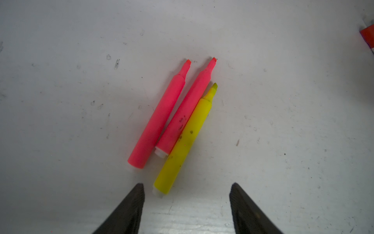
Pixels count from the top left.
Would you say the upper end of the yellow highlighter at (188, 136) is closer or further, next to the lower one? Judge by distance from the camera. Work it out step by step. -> Ends: upper (216, 83); lower (156, 195)
Axis, lower to upper (right, down, forward): x=0.49, y=-0.83, z=0.26
Result: Further
